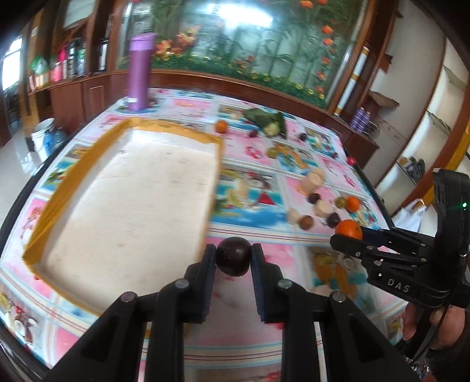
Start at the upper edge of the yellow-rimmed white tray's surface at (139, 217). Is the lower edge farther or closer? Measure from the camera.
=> Closer
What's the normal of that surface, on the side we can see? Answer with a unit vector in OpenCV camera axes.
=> x=0.27, y=-0.68, z=-0.68
